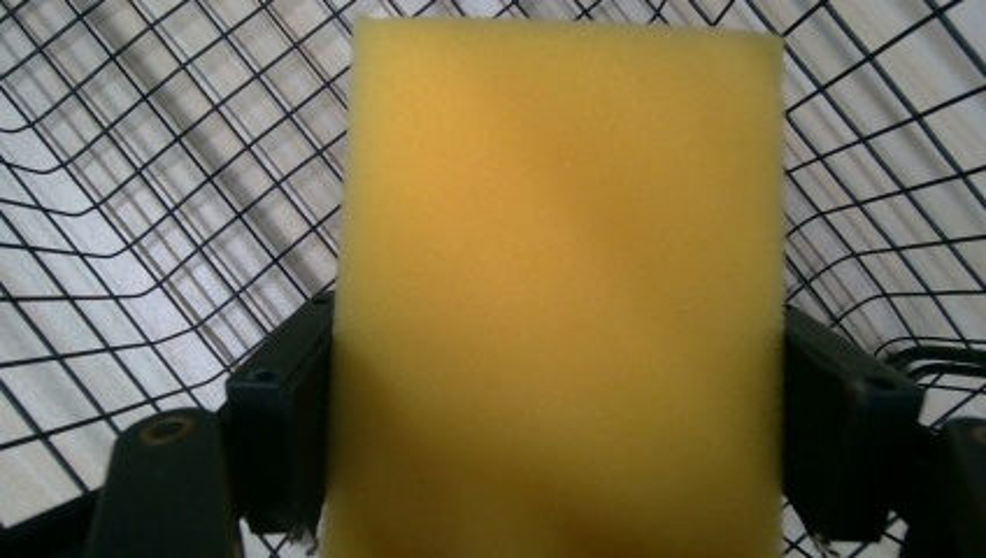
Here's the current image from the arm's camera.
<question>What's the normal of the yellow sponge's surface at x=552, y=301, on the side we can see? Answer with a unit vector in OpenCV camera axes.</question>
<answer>x=0.01, y=0.03, z=-1.00</answer>
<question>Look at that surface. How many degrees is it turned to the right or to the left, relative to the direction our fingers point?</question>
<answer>0°</answer>
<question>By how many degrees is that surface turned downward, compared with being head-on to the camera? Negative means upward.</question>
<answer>4</answer>
